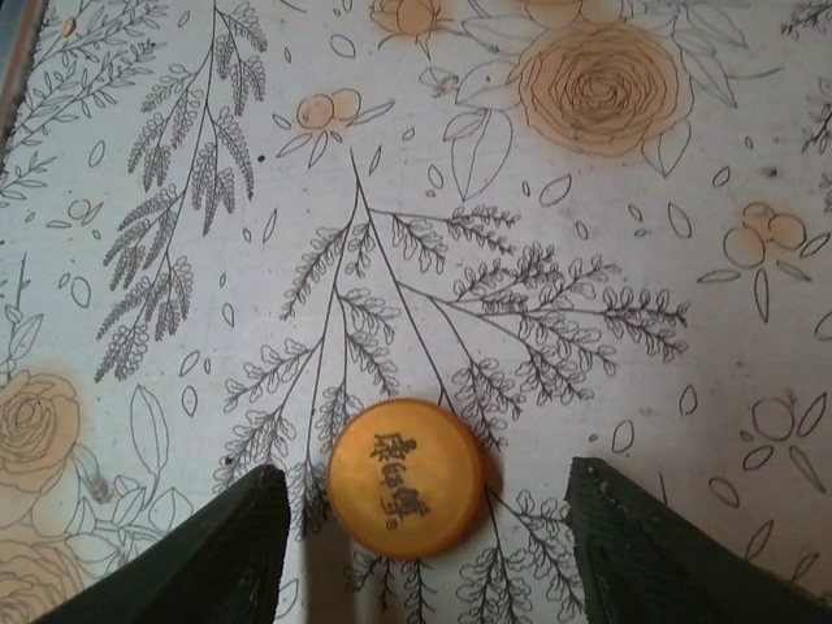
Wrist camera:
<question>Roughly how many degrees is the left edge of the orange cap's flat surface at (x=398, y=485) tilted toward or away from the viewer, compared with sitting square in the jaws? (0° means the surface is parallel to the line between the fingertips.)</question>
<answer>away by 6 degrees</answer>
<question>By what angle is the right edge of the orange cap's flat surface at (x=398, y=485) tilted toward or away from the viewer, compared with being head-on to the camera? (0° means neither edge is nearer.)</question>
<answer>toward by 9 degrees</answer>
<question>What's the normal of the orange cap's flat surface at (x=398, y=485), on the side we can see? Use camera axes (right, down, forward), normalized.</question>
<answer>x=-0.13, y=-0.33, z=-0.94</answer>
